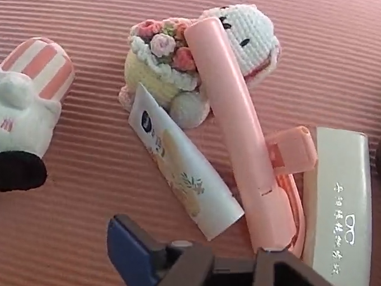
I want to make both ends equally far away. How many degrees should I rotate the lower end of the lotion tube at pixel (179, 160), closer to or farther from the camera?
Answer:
Turn it 16° farther from the camera.
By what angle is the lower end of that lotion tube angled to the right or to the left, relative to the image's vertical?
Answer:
35° to the right.
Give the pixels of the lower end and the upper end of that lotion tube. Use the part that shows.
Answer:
(225, 230) and (130, 91)
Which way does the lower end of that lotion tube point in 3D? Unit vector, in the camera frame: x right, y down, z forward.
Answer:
x=0.58, y=0.77, z=-0.27
